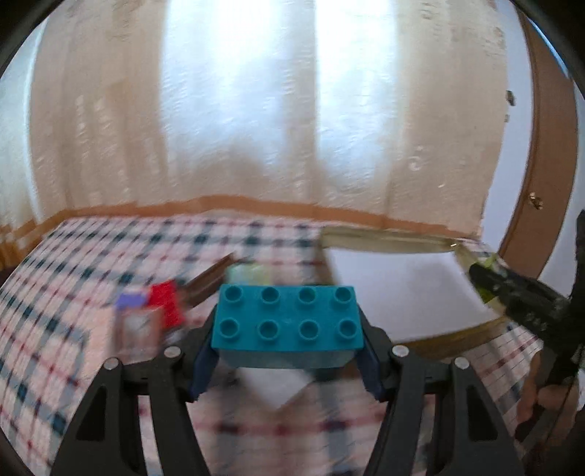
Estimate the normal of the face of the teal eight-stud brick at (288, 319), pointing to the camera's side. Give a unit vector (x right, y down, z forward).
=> x=0.07, y=-0.69, z=-0.72
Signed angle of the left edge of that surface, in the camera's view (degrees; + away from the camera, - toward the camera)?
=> -4
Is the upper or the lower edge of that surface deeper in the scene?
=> the upper edge
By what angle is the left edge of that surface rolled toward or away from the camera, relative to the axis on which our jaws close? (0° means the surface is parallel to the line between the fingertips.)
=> 2° toward the camera
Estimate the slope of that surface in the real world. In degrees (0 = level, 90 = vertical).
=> 15°
